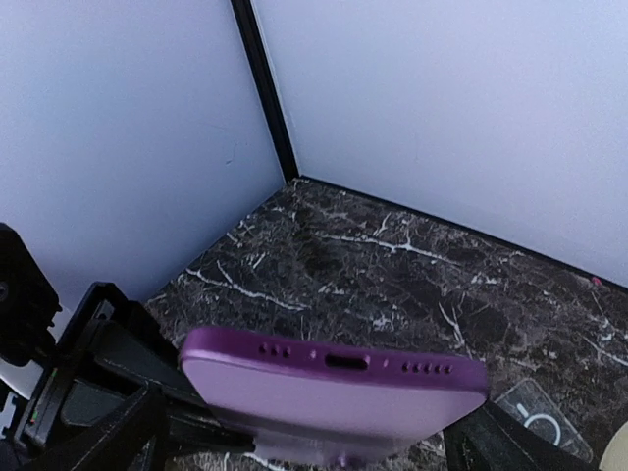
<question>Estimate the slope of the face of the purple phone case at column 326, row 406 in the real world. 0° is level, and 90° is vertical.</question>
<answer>90 degrees</answer>
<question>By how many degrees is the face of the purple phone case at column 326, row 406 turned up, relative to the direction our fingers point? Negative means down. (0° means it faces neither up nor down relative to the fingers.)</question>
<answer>-18</answer>
